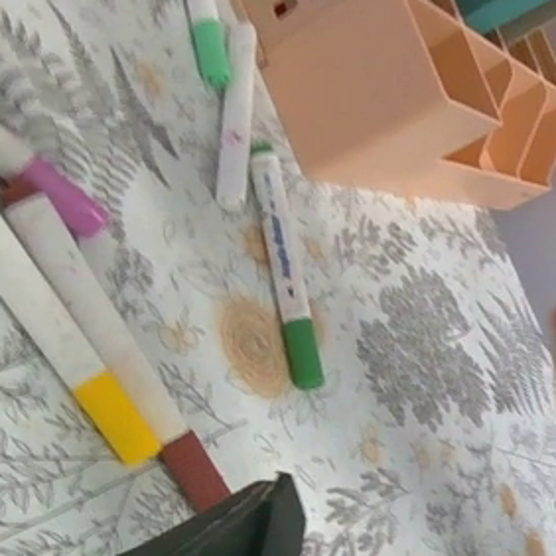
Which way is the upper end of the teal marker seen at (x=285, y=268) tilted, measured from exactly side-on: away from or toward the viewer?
Away
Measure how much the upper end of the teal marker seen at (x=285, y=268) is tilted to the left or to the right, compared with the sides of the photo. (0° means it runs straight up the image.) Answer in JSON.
{"direction": "left", "degrees": 12}
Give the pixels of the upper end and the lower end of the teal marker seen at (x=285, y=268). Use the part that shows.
(x=259, y=141) and (x=311, y=389)
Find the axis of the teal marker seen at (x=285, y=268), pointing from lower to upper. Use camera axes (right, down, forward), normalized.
(-0.16, -0.88, 0.45)
